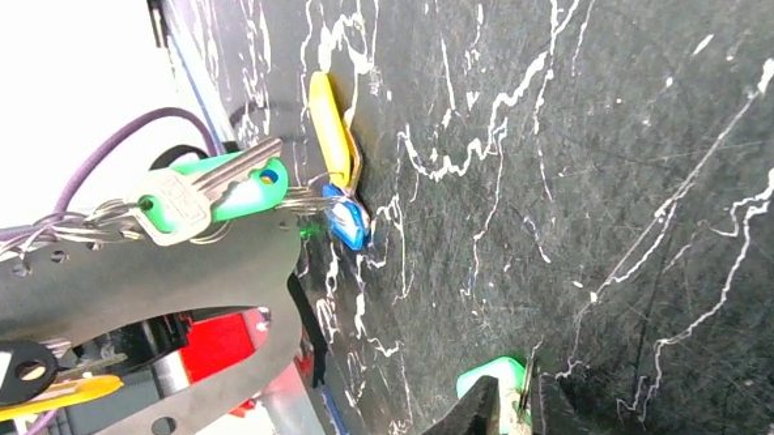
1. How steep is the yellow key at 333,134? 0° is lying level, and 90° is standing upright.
2 deg.
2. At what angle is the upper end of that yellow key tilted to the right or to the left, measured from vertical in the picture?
19 deg left.
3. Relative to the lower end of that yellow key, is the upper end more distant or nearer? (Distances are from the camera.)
More distant.
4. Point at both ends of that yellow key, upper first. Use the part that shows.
312,73 and 353,192
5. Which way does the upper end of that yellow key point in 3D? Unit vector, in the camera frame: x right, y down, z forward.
(-0.30, -0.94, 0.15)
